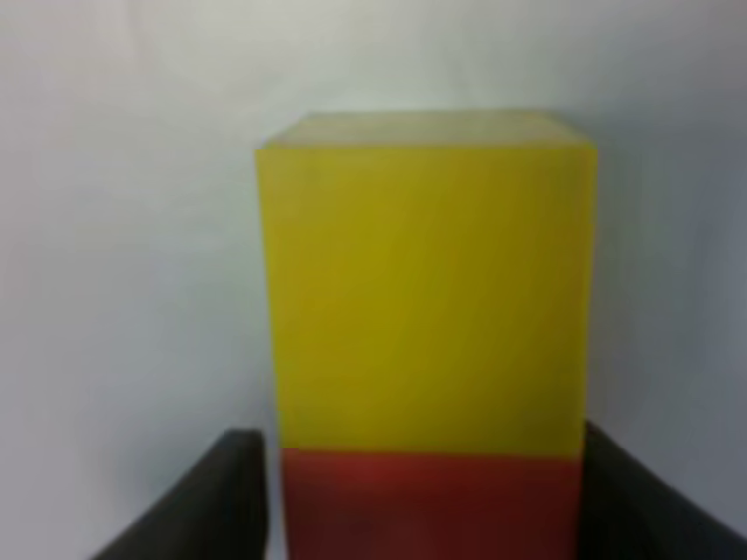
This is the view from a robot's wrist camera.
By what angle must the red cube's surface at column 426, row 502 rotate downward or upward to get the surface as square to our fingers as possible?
Turn it upward by 3 degrees
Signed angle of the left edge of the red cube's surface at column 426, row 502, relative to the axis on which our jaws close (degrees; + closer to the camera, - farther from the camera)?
-5
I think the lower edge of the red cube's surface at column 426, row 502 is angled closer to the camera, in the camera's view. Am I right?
No
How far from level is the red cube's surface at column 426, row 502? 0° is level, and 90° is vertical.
9 degrees
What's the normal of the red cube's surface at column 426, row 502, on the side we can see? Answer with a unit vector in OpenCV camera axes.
(-0.06, 0.44, -0.90)
